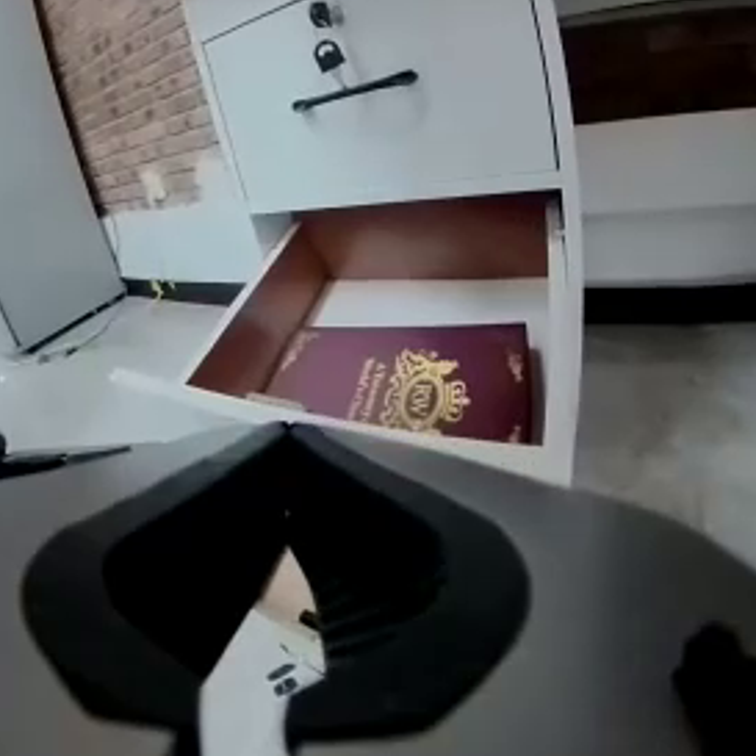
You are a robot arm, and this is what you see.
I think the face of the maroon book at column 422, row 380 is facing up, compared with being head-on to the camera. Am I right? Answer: yes
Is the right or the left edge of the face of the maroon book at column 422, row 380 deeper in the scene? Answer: the left edge
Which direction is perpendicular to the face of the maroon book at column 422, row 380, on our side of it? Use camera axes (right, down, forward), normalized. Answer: x=-0.25, y=-0.58, z=-0.77
